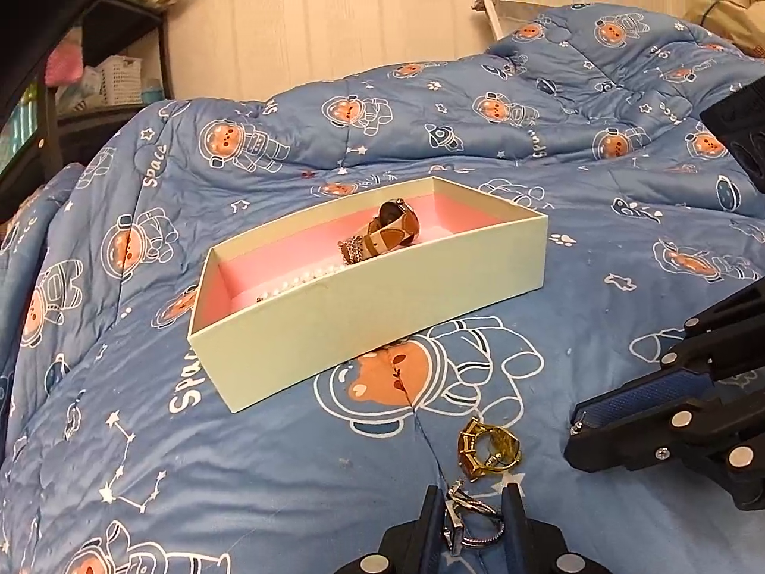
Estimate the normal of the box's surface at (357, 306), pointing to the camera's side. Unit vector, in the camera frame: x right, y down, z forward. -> x=0.34, y=0.37, z=-0.86
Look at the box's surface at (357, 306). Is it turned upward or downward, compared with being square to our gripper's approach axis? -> Downward
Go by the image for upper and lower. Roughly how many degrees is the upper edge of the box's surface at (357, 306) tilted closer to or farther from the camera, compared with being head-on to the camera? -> 26° closer to the camera
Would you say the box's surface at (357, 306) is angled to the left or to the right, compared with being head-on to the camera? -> To the right
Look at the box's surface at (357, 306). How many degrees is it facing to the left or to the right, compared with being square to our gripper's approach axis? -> 36° to the right
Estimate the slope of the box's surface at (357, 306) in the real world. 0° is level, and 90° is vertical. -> 88°
